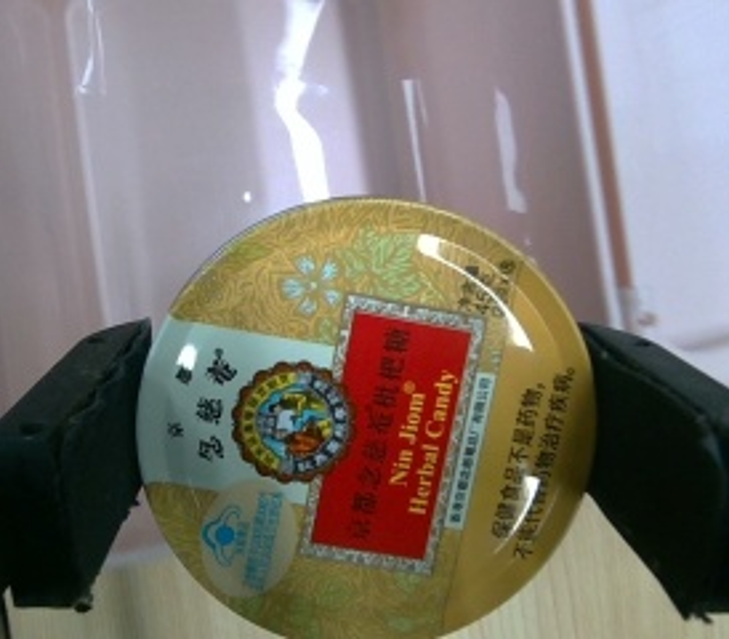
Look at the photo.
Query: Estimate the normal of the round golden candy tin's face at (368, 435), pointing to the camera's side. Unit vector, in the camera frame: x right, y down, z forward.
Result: x=0.10, y=0.10, z=-0.99
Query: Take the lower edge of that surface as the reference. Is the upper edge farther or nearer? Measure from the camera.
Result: Nearer
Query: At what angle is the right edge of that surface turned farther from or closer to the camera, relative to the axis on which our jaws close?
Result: 0°
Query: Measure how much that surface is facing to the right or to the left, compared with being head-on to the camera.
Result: 6° right
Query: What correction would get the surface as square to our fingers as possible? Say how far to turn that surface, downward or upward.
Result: Turn it 12° down
